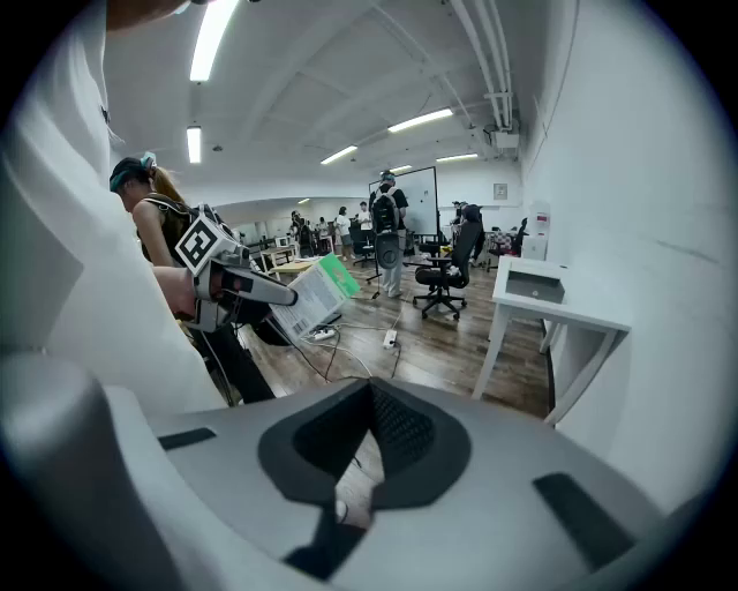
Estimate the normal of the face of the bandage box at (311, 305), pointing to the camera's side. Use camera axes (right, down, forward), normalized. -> [-0.02, 0.07, -1.00]
